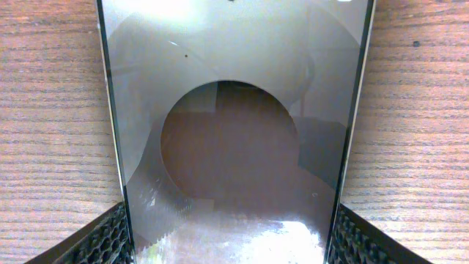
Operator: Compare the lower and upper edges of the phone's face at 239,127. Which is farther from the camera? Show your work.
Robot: Normal (right, down, forward): x=-0.01, y=0.30, z=-0.96
Result: Lower
